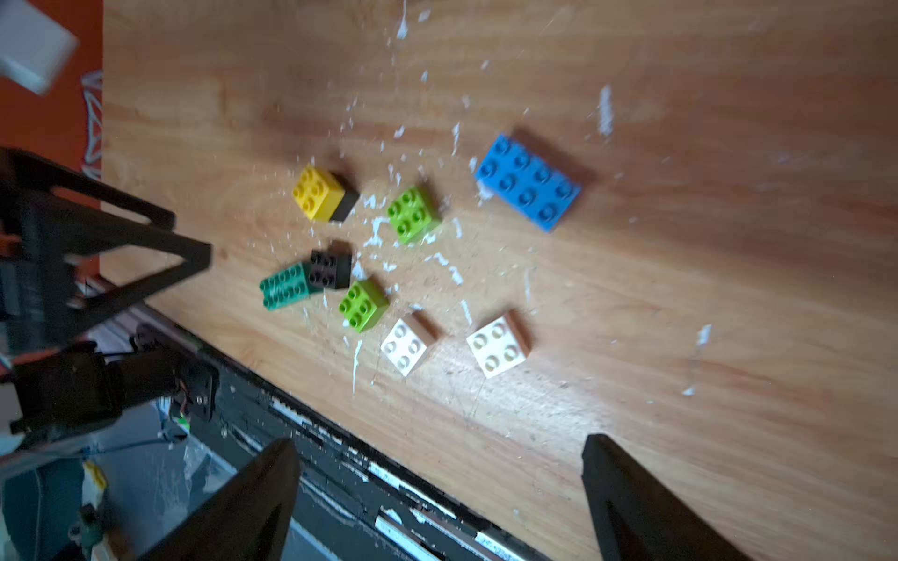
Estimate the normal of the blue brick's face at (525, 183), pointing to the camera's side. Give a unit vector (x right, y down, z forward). (-0.40, 0.05, -0.92)
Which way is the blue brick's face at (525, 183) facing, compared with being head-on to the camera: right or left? Left
